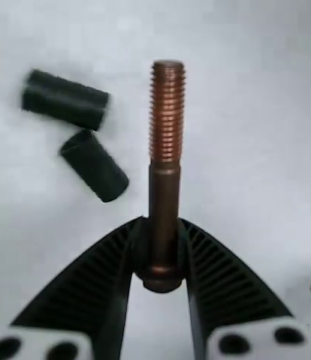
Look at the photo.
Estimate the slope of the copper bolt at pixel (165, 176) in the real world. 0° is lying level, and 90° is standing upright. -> 13°.
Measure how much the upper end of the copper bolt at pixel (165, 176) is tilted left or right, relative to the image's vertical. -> 2° right.
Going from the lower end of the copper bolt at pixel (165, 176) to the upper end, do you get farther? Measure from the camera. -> No.
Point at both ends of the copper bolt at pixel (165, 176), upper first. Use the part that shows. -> (169, 60) and (162, 292)
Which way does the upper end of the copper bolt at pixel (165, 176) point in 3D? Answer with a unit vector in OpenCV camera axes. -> x=0.02, y=-0.96, z=-0.28
